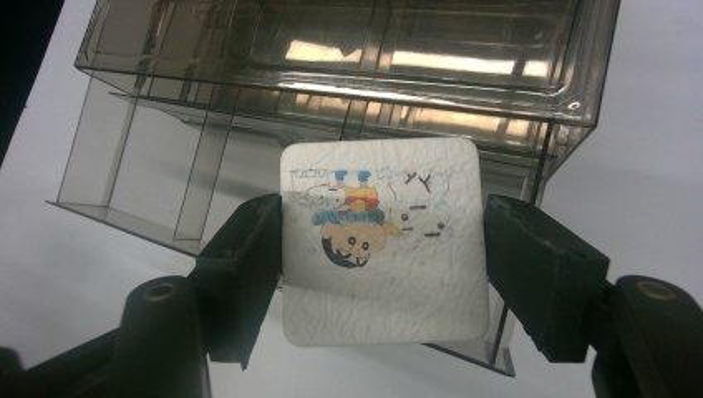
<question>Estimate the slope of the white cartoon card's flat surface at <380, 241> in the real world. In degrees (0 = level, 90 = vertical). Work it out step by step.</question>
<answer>Normal (right, down, forward): x=-0.01, y=-0.06, z=-1.00
Up: x=-0.34, y=-0.16, z=-0.93
Result: 20°</answer>
